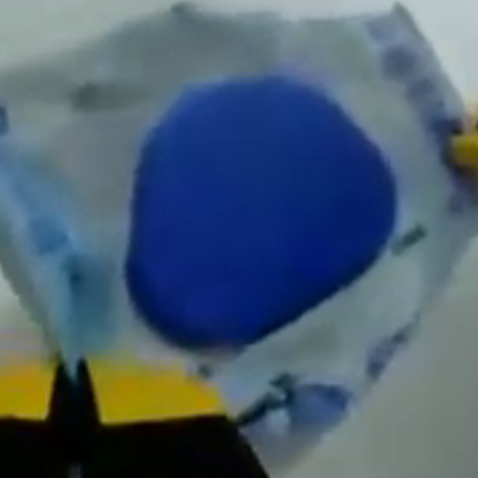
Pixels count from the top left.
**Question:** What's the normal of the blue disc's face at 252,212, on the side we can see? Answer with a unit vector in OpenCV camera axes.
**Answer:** x=0.59, y=-0.18, z=-0.79

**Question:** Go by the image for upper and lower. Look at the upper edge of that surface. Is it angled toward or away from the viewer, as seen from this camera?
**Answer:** Away.

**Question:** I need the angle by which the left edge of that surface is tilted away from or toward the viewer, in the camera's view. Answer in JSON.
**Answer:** {"direction": "toward", "degrees": 39}

